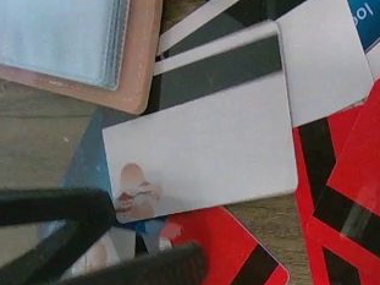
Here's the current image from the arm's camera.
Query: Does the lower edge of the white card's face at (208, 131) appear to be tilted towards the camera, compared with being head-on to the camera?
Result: Yes
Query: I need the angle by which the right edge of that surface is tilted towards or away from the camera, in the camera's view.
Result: Towards by 42 deg
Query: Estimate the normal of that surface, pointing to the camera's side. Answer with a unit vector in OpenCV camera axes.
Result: [-0.69, -0.11, -0.72]
